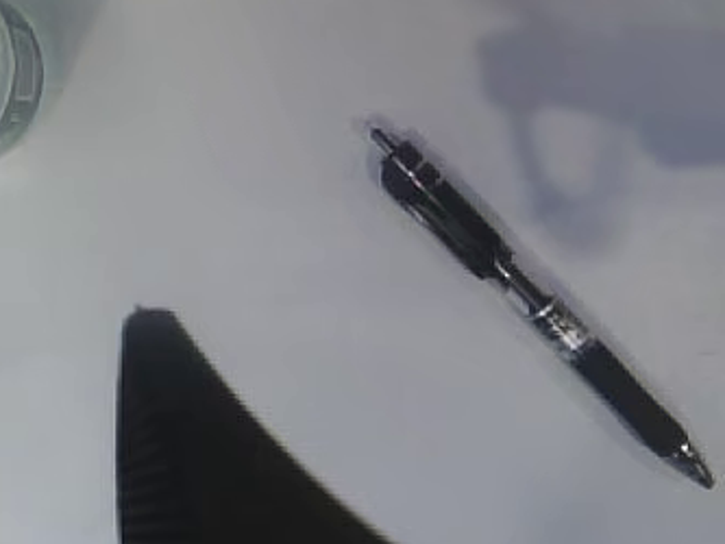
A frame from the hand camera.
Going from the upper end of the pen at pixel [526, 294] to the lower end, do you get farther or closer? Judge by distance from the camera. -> farther
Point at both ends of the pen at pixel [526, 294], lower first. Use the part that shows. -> [710, 486] and [367, 130]
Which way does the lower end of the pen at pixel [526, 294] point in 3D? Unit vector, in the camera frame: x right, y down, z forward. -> x=0.66, y=0.73, z=0.20
